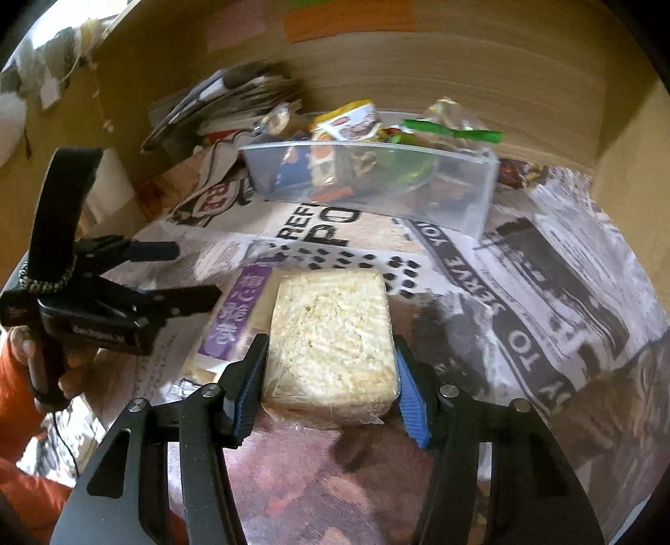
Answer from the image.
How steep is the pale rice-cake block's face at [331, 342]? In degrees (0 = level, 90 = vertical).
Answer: 4 degrees.
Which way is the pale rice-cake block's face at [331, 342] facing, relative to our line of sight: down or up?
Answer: Up.
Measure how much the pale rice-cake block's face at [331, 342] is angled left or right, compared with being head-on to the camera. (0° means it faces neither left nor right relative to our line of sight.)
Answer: 3 degrees left.
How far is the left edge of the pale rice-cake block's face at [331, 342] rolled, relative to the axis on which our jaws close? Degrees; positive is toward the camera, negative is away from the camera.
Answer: -3
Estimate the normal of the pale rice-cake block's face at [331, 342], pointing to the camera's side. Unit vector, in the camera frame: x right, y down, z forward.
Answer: x=-0.04, y=-0.72, z=-0.69
